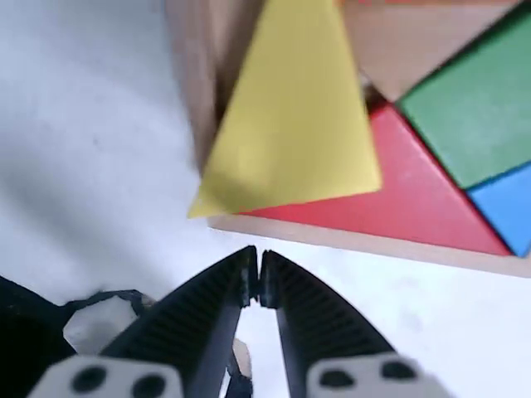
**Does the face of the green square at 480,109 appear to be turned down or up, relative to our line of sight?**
down

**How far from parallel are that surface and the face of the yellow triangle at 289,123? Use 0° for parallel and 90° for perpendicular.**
3 degrees

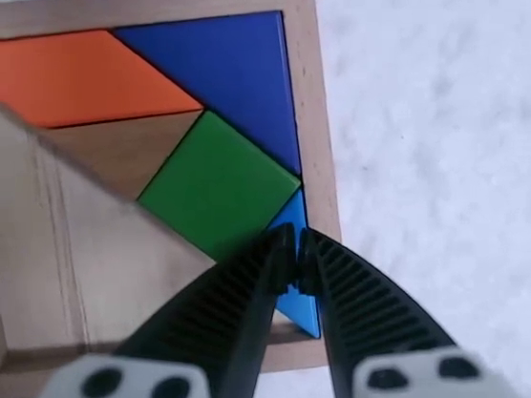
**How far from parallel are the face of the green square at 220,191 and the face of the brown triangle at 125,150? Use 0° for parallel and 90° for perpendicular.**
1 degree

